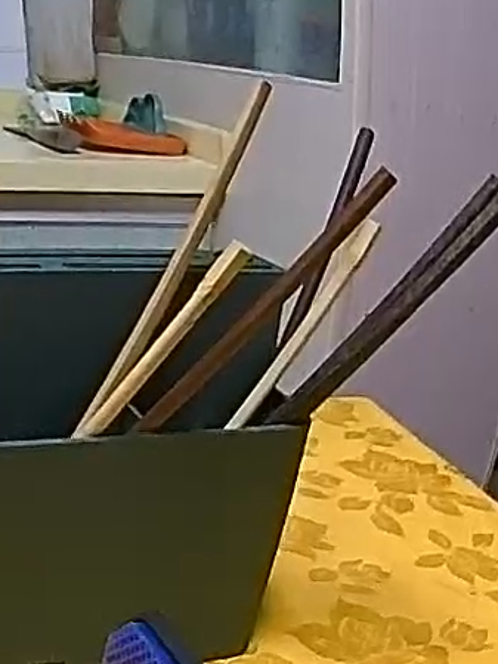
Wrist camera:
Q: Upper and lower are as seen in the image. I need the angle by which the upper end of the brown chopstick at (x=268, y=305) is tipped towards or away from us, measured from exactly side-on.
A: Towards by 5 degrees.
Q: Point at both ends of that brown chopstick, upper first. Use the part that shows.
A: (x=389, y=170) and (x=138, y=434)
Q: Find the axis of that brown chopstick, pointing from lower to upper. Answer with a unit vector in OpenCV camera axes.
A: x=0.72, y=-0.69, z=-0.11
